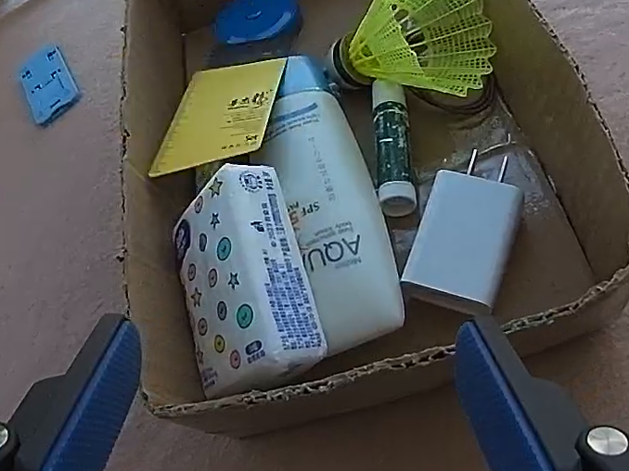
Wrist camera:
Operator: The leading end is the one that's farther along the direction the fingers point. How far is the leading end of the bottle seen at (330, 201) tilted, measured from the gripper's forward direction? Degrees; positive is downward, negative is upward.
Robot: -37
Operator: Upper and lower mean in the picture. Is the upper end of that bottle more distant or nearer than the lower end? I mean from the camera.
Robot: more distant
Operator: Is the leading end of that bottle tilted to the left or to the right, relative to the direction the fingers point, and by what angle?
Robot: to the left by 15°
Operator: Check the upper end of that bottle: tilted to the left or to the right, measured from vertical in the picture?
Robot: to the left
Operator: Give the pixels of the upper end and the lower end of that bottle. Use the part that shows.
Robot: (286, 58) and (372, 343)
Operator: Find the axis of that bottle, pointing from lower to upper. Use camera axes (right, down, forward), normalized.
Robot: x=-0.23, y=-0.83, z=0.51
